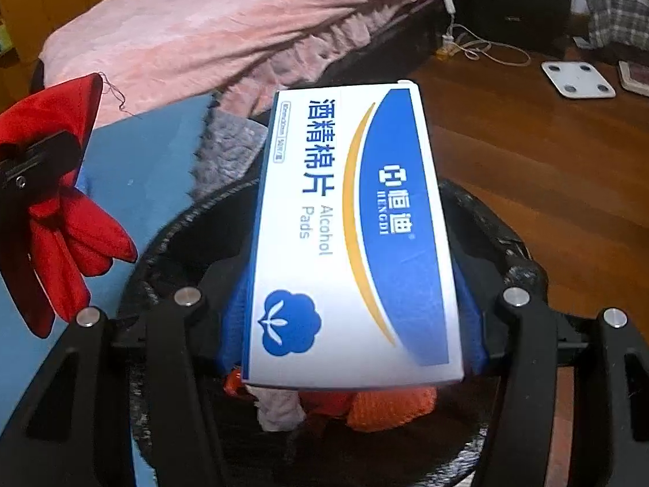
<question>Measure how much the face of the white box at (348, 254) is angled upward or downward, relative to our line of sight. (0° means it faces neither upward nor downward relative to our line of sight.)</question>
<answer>upward by 22 degrees</answer>
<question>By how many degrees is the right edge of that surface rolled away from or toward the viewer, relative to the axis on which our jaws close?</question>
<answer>toward the viewer by 3 degrees</answer>
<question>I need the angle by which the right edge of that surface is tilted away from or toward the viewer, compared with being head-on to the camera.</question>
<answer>toward the viewer by 4 degrees</answer>
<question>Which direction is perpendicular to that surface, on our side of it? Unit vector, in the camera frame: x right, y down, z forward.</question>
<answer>x=-0.12, y=-0.40, z=-0.91</answer>
